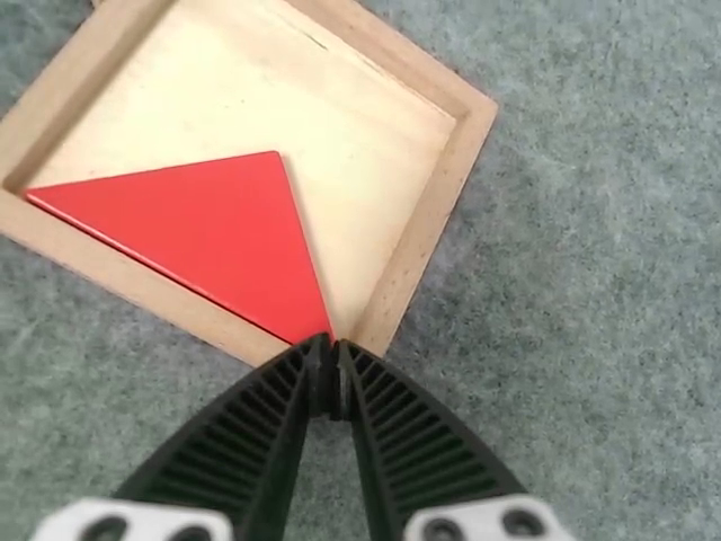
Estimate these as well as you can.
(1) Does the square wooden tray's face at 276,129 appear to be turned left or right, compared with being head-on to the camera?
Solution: right
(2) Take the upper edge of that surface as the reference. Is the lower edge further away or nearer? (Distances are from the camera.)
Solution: nearer
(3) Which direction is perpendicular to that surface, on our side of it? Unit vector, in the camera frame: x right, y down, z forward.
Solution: x=0.30, y=-0.18, z=-0.94
